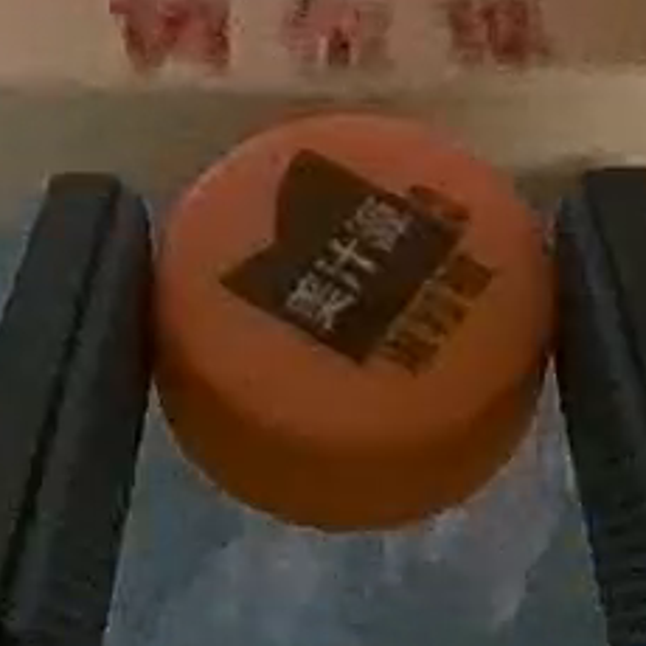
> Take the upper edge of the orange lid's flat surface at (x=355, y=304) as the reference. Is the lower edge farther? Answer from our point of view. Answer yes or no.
no
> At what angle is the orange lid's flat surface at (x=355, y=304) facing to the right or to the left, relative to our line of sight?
to the right by 4 degrees
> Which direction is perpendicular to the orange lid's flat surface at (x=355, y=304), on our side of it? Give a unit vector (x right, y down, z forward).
(0.05, -0.53, -0.84)
